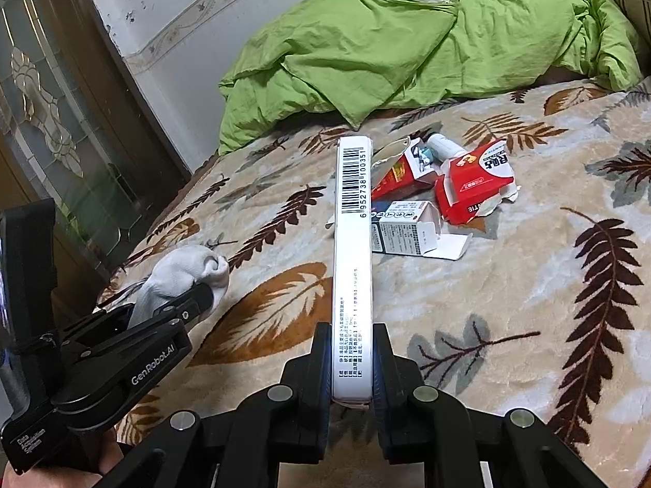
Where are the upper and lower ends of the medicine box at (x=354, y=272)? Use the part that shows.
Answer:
(x=356, y=135) and (x=350, y=408)
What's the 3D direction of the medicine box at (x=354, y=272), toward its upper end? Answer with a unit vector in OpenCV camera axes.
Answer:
[0.05, -0.95, 0.32]
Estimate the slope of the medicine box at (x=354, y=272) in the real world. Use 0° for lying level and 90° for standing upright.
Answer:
30°.
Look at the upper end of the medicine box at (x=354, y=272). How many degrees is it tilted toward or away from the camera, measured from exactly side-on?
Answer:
Away by 17°.
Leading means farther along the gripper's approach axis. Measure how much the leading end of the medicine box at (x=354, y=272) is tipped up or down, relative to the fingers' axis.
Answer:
Up by 57°.
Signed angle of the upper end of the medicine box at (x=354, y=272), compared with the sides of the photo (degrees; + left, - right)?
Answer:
-1
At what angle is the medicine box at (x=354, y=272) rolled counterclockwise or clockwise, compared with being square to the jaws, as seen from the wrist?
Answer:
Clockwise by 2°.
